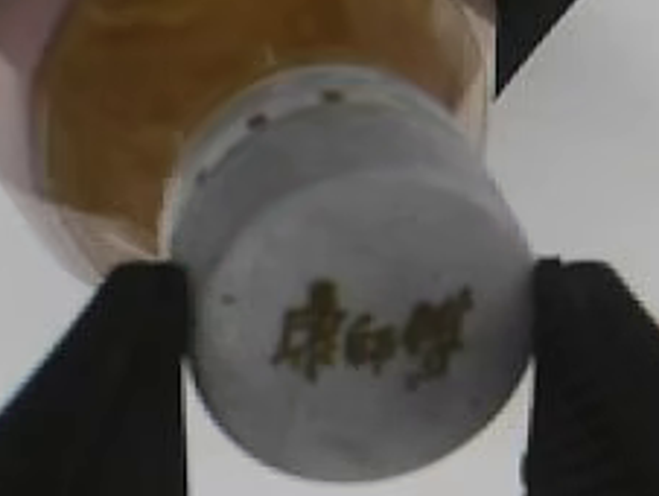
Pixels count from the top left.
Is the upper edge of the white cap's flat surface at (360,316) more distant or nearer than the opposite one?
Nearer
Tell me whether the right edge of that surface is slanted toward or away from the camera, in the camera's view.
Away
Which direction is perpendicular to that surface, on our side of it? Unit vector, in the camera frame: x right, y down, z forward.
(0.11, 0.36, -0.92)
